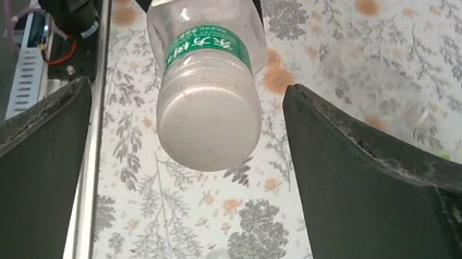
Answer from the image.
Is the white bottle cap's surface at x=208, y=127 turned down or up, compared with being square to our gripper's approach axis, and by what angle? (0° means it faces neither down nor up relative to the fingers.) up by 28 deg
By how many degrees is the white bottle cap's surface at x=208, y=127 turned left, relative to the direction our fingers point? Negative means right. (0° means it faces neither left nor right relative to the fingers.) -2
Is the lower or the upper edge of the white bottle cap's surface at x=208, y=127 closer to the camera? upper
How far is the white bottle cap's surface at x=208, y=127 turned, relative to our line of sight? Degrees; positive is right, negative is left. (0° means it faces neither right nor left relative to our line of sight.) 4
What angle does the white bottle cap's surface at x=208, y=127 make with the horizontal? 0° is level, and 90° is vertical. 58 deg
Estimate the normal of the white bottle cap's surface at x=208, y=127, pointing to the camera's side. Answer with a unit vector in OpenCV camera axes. x=0.11, y=0.55, z=-0.83
